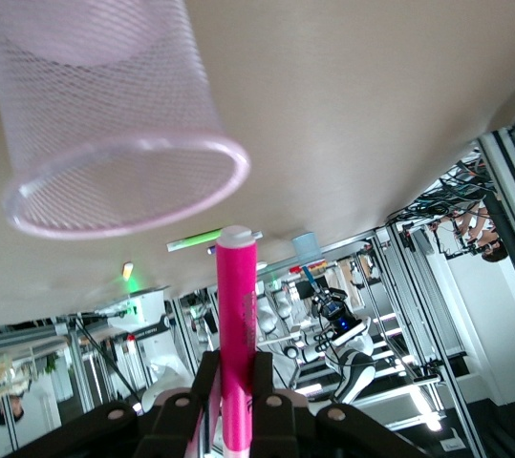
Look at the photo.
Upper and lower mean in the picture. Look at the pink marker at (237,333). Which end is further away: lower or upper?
The lower end
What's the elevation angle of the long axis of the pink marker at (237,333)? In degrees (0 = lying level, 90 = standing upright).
57°
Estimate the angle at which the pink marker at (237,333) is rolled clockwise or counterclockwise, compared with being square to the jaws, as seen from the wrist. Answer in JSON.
{"direction": "CW", "degrees": 3}
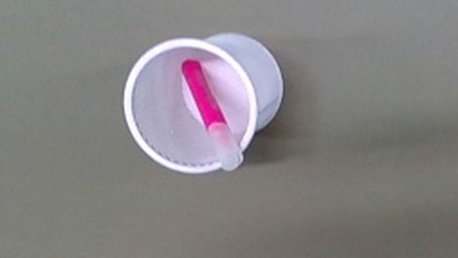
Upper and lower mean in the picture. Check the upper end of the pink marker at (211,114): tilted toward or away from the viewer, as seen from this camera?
Away
